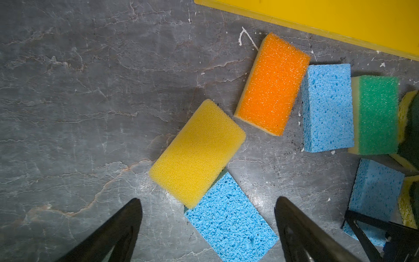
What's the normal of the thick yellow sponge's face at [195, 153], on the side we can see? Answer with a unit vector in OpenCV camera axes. [0.16, 0.05, -0.99]
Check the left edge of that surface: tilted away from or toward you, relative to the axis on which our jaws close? Toward
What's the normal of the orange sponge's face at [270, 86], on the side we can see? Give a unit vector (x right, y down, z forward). [0.15, 0.06, -0.99]
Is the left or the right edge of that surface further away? Right
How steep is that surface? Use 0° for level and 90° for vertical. 0 degrees
